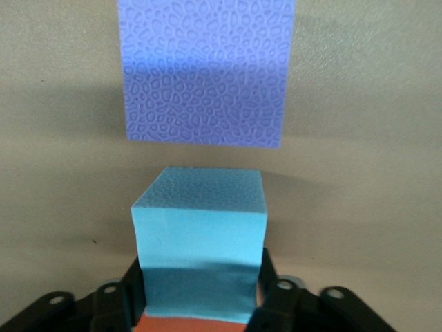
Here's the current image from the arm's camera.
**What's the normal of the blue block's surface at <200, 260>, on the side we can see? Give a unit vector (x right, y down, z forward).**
x=-0.04, y=0.34, z=-0.94

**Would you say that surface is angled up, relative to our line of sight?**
No

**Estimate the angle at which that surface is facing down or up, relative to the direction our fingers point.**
14° down

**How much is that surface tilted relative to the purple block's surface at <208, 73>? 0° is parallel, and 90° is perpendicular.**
4°

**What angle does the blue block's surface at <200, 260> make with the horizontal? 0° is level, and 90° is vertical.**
3°

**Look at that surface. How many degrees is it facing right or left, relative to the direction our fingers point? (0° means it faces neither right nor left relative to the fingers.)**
3° left

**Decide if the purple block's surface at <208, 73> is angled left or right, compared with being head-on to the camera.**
Left

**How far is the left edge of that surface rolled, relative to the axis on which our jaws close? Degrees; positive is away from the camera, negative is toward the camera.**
6

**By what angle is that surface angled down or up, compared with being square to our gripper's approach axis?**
12° down

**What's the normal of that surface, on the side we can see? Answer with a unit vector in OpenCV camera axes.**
x=-0.11, y=0.31, z=-0.95

